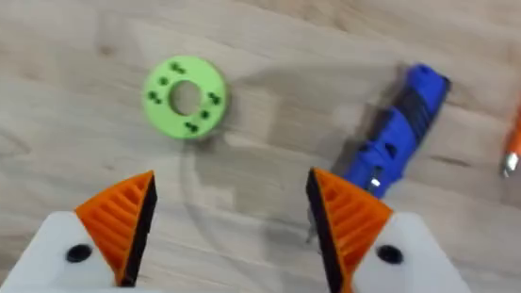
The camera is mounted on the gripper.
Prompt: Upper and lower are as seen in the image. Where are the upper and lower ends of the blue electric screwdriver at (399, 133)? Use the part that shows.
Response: (436, 69) and (365, 191)

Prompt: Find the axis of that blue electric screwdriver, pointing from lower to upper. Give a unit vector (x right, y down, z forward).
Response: [0.47, -0.88, -0.02]

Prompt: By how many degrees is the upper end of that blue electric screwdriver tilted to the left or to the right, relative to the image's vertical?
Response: to the right by 30 degrees

